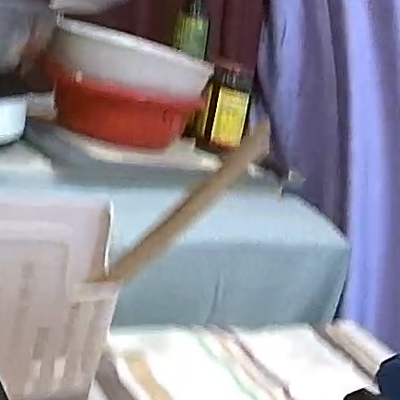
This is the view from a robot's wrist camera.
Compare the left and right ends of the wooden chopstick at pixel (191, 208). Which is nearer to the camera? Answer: right
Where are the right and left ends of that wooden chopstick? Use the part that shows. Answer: (271, 128) and (105, 285)
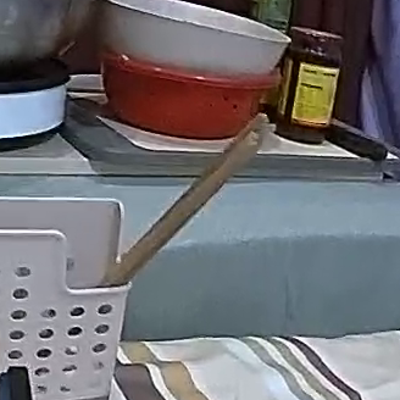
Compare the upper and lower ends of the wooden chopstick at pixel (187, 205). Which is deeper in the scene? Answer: lower
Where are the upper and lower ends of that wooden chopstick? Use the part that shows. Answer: (267, 120) and (106, 288)
